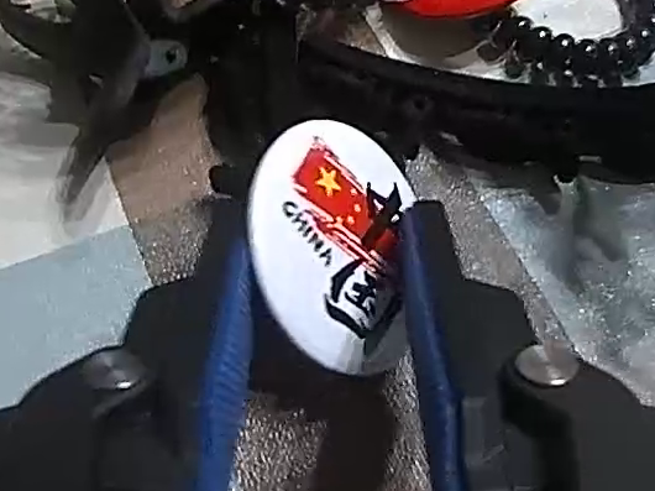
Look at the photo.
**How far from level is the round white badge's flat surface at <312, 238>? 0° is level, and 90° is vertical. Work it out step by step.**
Normal (right, down, forward): x=0.47, y=-0.34, z=-0.81
Up: x=0.06, y=-0.38, z=-0.92
Result: 25 degrees

